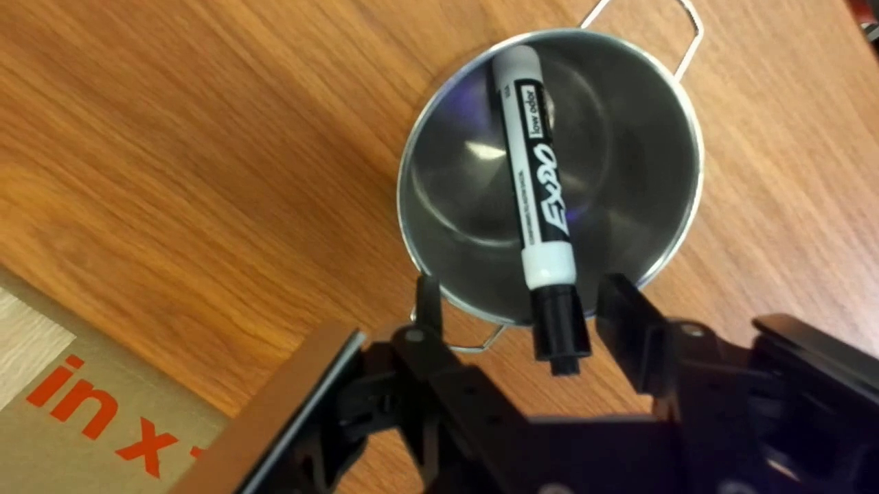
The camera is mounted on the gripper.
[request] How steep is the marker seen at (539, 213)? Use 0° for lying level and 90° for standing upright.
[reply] 41°
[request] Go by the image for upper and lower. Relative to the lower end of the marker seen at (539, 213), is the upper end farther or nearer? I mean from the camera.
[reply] farther
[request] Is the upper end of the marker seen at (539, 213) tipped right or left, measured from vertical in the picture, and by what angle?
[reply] left by 9°
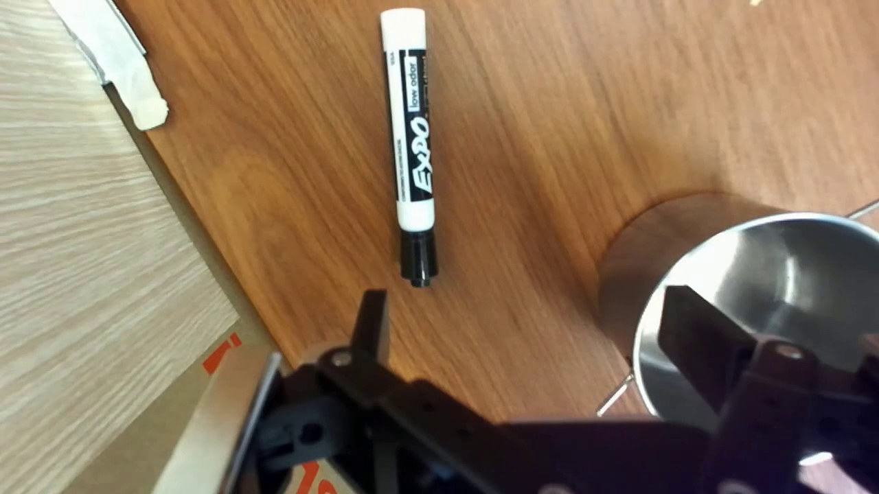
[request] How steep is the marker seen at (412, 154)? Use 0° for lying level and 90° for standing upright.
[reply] 3°
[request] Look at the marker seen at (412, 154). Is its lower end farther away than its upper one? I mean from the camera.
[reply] yes
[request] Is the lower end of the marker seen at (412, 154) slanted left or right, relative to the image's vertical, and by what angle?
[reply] right by 4°
